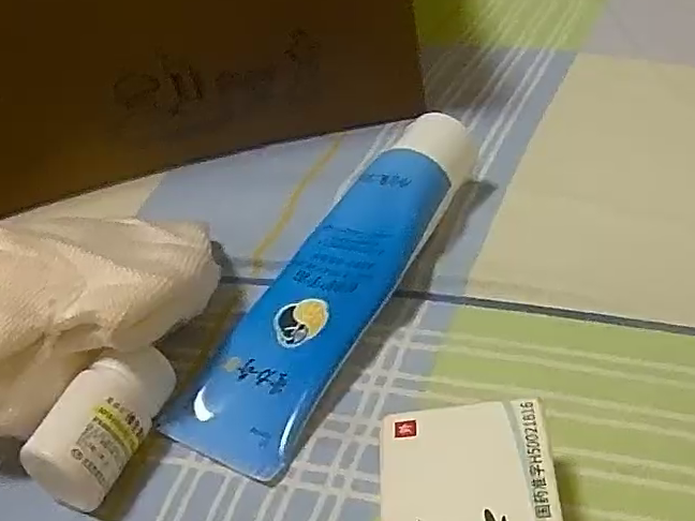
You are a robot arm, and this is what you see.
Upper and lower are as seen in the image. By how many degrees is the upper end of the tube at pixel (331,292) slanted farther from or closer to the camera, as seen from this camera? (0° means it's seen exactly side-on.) 22 degrees farther
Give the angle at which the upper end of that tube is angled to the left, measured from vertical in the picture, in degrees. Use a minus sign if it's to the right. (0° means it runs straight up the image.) -36
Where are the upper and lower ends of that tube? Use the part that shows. (460,123) and (212,467)
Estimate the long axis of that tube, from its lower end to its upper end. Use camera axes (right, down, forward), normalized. (0.54, -0.75, 0.38)
